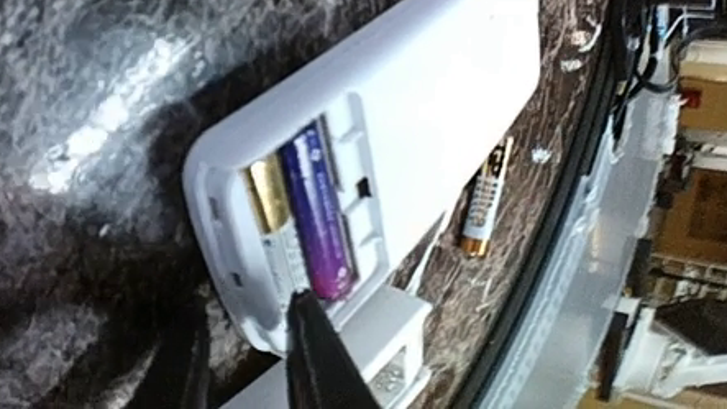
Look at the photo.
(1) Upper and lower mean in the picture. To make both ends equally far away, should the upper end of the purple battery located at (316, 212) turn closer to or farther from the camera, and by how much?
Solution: Turn it farther from the camera by 35°
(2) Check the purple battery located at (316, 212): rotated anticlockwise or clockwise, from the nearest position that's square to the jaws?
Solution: Anticlockwise
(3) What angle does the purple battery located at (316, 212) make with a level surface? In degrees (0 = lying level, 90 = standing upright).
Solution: 2°
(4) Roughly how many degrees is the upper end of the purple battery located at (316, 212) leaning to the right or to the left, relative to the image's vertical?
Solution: To the left by 13°
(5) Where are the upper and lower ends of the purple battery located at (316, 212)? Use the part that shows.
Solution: (296, 126) and (336, 299)
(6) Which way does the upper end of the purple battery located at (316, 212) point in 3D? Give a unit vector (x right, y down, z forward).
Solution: (-0.16, -0.81, -0.56)
